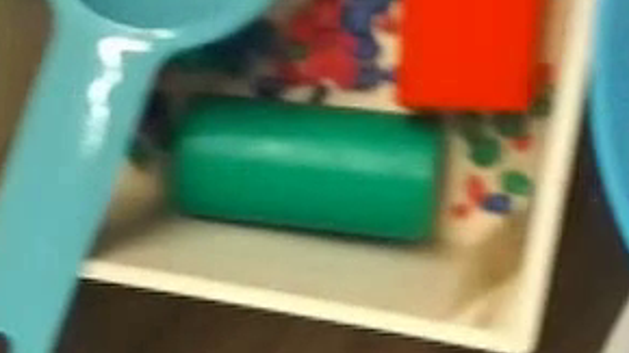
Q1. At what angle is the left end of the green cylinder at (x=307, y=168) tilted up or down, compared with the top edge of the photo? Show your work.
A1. Ends: left (x=171, y=154); right (x=442, y=181)
Result: up by 6°

